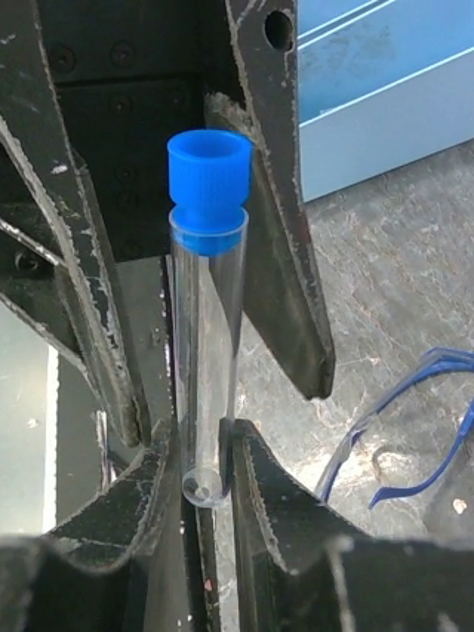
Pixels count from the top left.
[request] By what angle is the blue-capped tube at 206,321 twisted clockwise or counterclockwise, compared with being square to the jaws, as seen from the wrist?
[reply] 2 deg CW.
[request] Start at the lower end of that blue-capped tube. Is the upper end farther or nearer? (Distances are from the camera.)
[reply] Nearer.
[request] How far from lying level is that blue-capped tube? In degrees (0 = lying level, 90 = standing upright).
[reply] 50 deg.
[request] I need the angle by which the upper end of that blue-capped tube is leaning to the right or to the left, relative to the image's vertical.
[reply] 1 deg right.
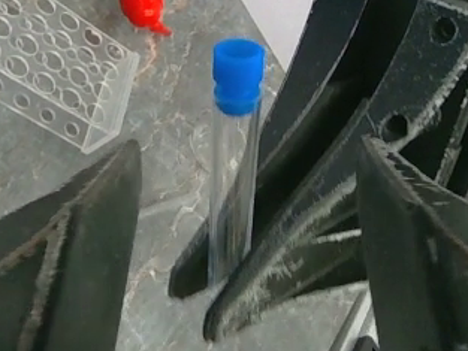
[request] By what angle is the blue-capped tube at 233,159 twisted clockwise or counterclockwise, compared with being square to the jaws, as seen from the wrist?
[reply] 4 deg CW.
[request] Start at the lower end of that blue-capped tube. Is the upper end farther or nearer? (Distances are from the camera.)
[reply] Nearer.
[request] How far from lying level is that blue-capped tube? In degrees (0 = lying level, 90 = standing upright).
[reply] 44 deg.
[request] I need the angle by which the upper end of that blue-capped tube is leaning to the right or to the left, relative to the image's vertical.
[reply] 3 deg right.
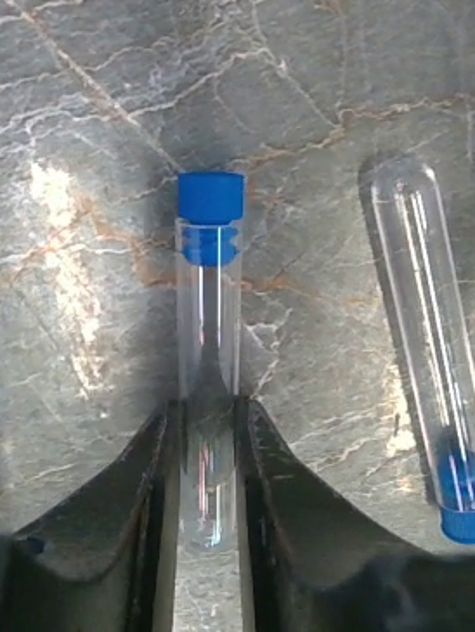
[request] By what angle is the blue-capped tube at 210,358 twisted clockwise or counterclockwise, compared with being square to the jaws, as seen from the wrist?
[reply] 0 deg.
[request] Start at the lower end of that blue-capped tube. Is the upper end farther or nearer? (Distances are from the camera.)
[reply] Nearer.
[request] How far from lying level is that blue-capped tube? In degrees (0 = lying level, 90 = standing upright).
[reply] 3 deg.
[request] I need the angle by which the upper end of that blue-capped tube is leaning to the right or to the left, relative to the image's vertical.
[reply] 1 deg left.
